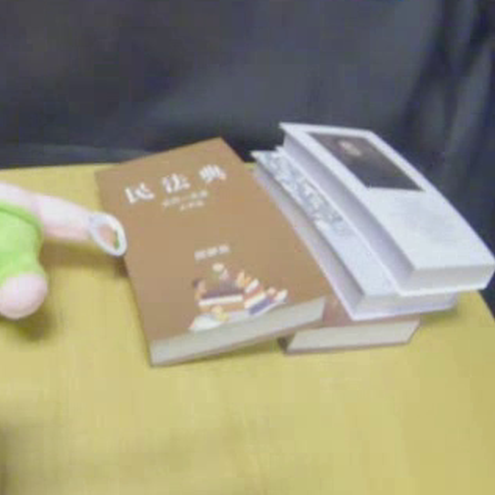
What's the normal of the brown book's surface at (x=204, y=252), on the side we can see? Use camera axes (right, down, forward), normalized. [-0.01, -0.72, -0.69]
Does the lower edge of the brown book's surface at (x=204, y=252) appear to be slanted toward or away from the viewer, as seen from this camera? toward the viewer
